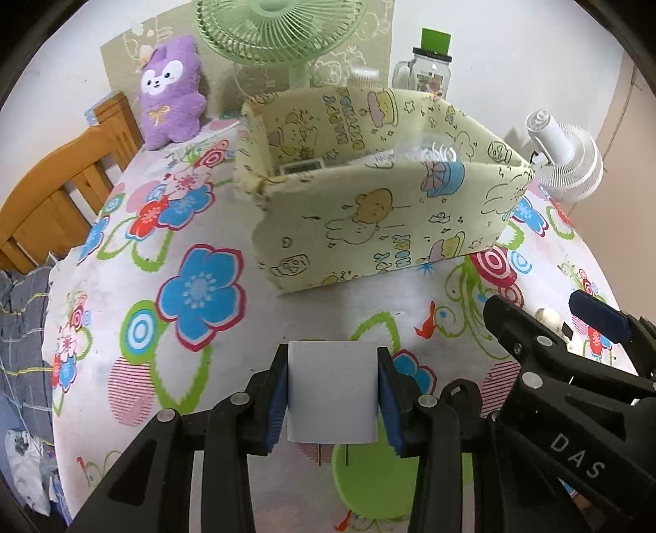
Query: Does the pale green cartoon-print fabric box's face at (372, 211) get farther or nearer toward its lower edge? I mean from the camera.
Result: farther
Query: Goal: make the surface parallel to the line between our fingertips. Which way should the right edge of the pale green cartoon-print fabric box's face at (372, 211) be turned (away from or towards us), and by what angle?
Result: turn it towards us by 14°
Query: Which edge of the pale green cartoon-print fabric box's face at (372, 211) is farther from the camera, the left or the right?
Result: the right edge
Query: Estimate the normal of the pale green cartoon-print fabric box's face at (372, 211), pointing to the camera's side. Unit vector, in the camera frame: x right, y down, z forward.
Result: x=0.24, y=0.82, z=-0.52
